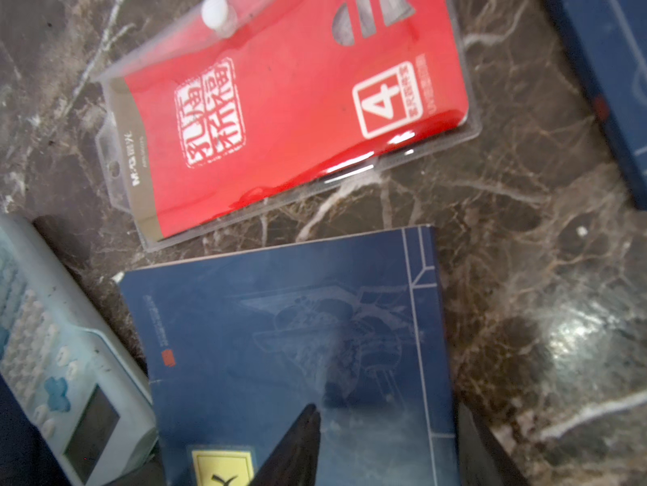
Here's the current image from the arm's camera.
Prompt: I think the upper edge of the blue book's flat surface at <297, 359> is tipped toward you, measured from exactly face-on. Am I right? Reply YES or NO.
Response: YES

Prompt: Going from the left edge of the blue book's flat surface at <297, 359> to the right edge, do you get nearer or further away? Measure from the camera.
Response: nearer

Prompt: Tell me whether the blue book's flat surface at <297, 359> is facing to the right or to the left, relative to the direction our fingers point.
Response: to the left

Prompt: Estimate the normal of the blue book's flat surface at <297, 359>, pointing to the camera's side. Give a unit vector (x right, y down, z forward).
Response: [-0.42, 0.09, -0.90]

